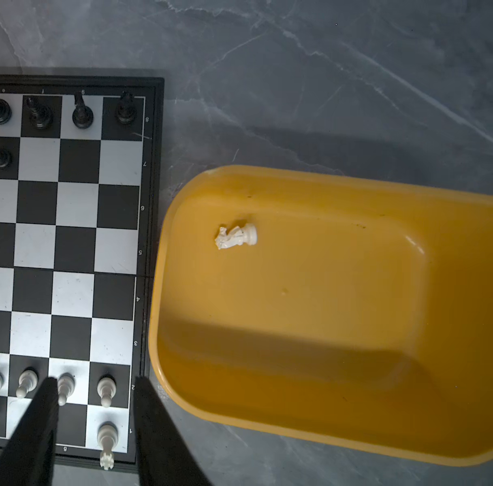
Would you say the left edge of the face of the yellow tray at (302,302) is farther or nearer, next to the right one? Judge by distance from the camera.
Nearer.

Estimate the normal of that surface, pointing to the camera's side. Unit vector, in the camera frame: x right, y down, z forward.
x=0.42, y=0.02, z=-0.91

